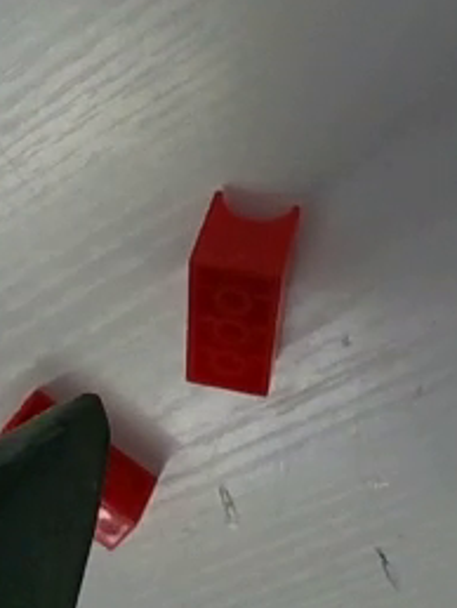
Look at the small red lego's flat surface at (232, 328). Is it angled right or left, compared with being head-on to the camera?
left
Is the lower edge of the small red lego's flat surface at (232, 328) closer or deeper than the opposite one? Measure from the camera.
deeper
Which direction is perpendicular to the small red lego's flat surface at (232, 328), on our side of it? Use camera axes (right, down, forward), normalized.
(-0.17, 0.64, -0.75)
